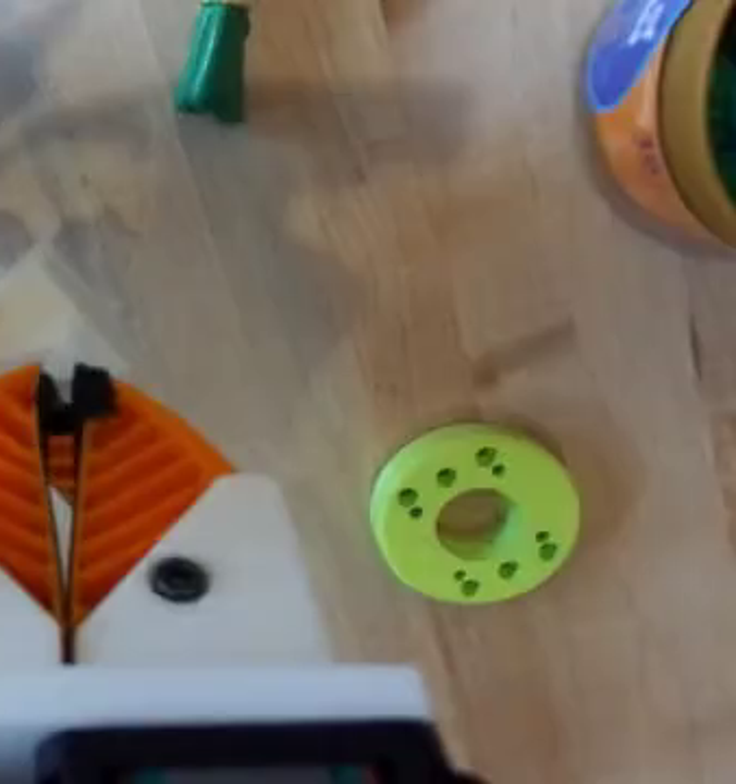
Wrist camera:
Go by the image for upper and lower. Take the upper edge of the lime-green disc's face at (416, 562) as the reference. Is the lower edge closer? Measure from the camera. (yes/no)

no

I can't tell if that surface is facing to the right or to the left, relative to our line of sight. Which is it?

right

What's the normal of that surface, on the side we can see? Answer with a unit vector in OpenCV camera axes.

x=0.24, y=0.23, z=-0.94

